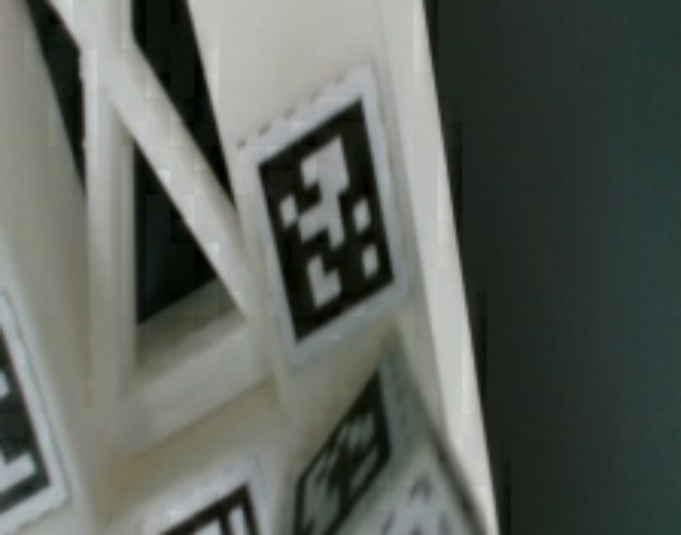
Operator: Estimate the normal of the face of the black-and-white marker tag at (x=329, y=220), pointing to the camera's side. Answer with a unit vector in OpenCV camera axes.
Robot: [0.05, 0.27, -0.96]
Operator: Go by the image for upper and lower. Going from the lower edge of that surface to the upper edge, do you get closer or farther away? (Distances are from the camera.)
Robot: Closer
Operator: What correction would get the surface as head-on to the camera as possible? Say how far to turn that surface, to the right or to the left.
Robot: Turn it to the left by 1°
